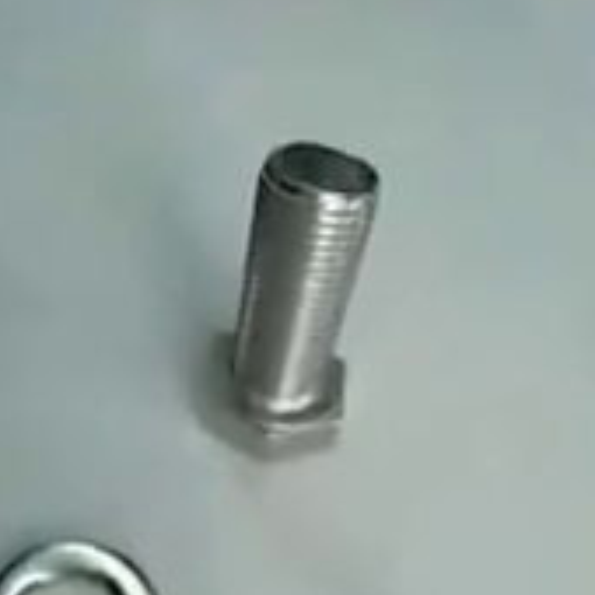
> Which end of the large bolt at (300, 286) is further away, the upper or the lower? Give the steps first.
Ends: upper (329, 145); lower (268, 428)
Axis, lower to upper (right, down, forward): x=0.18, y=-0.76, z=-0.62
Result: The lower end.
